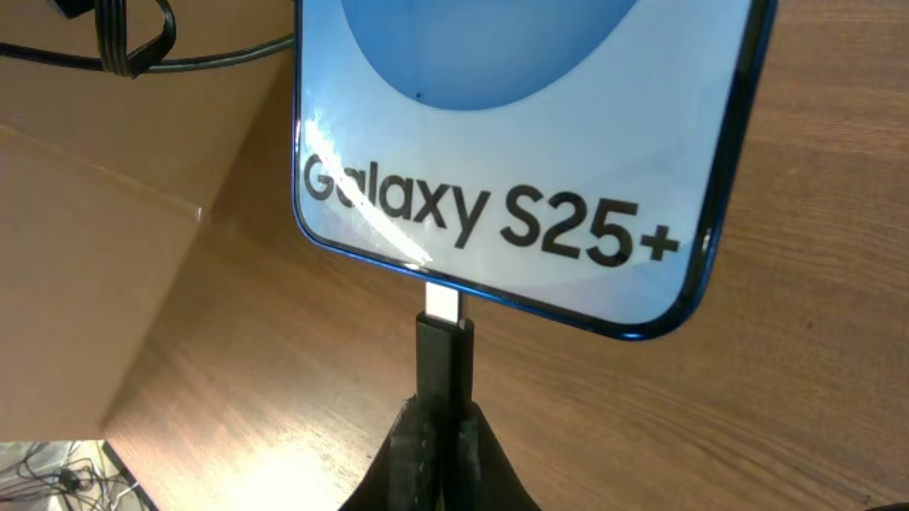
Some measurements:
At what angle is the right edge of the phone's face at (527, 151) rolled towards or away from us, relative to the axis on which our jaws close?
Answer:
Towards by 30°
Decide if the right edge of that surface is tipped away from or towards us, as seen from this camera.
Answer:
Towards
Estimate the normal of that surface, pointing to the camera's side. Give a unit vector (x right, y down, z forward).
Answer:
[-0.50, 0.13, -0.85]
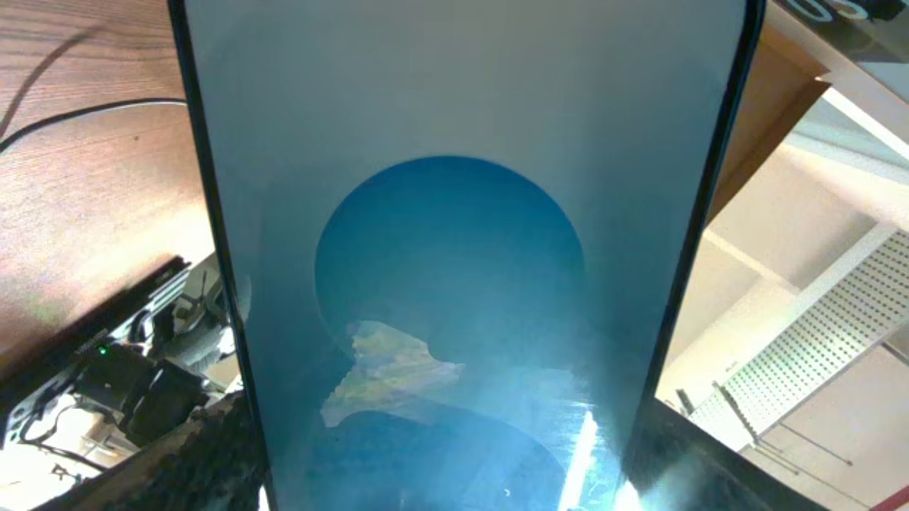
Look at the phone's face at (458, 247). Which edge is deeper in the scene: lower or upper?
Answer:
Lower
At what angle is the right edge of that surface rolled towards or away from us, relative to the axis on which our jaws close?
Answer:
Towards by 2°
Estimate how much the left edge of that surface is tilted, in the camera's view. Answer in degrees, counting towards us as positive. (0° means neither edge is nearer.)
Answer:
-2
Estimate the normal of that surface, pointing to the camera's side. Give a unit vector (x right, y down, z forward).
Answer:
[-0.03, 0.39, -0.92]
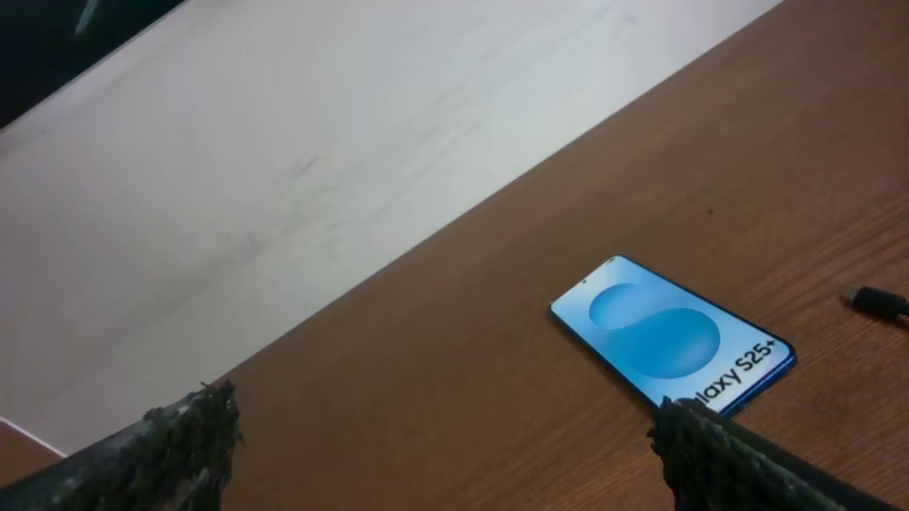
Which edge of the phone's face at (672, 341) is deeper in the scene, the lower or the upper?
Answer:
Upper
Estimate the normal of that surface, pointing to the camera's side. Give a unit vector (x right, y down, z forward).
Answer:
[-0.54, -0.72, -0.44]
